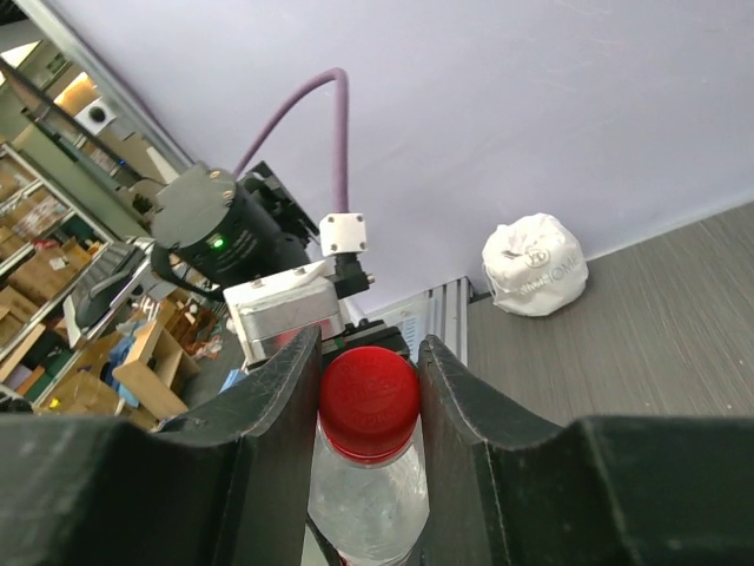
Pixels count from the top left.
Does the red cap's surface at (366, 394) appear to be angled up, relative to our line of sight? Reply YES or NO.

YES

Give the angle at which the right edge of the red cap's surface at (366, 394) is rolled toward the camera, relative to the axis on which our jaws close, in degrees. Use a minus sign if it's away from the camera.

-2

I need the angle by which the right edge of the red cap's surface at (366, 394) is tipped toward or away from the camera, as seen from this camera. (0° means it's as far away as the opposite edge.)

1 deg away

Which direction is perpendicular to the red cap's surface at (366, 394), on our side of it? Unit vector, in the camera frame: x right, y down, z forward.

[0.03, -0.40, -0.92]

